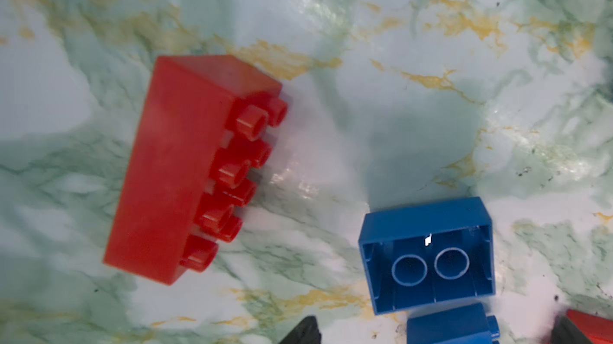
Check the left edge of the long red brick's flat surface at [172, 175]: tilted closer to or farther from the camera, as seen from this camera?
Farther.
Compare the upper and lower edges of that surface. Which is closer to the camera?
Upper.
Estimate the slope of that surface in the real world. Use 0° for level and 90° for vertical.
2°.
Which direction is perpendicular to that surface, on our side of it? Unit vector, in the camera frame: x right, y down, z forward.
[-0.27, 0.37, -0.89]
